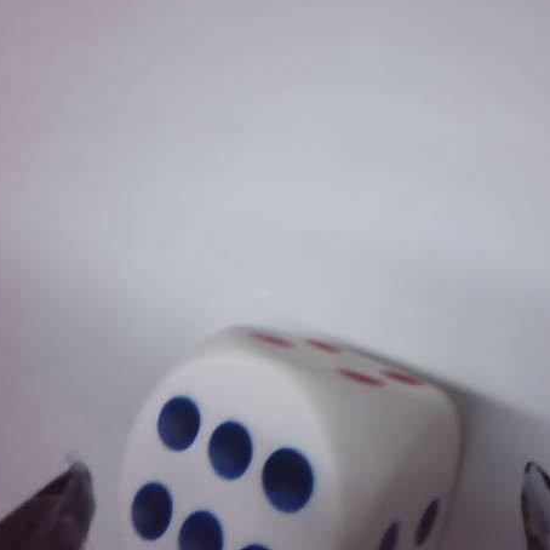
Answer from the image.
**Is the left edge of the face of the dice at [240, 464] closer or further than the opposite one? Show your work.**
Normal (right, down, forward): [-0.57, -0.26, -0.78]
Result: Further.

